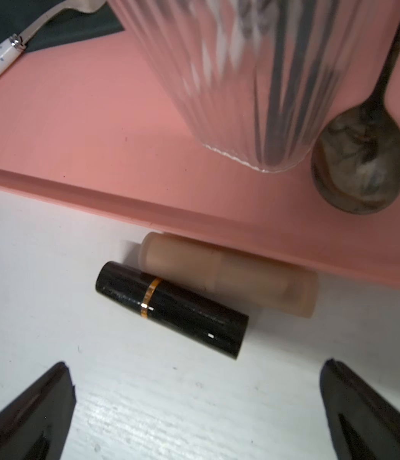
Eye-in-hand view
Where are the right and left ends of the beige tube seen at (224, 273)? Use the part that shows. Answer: (316, 298) and (140, 250)
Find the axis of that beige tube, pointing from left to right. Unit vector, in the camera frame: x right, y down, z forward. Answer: (0.95, 0.21, -0.23)
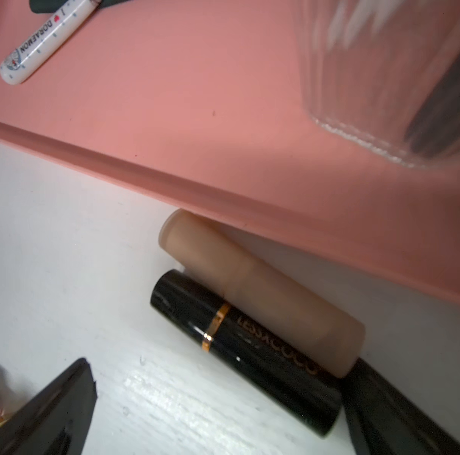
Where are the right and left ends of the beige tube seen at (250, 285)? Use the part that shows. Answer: (356, 359) and (163, 225)
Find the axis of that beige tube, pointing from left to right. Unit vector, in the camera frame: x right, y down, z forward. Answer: (0.83, 0.49, -0.25)
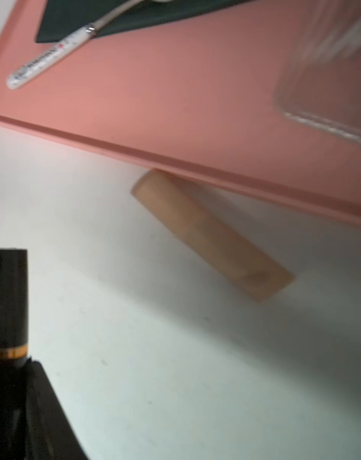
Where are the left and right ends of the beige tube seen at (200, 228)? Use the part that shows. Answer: (140, 178) and (276, 292)
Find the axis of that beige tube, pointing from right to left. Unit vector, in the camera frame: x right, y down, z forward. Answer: (-0.69, -0.70, 0.16)
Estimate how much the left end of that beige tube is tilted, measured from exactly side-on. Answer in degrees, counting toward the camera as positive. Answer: -8
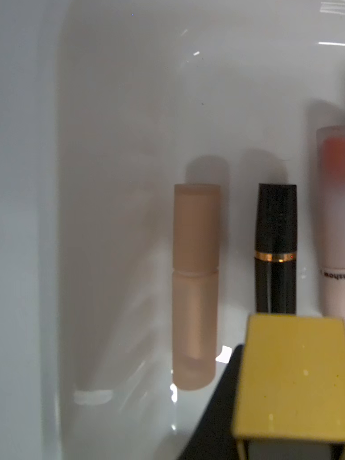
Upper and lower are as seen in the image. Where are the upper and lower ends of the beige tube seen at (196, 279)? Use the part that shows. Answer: (198, 184) and (193, 389)
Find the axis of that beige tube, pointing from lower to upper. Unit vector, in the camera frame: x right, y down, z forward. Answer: (0.00, -0.98, -0.20)
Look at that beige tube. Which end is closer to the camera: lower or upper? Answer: The upper end.
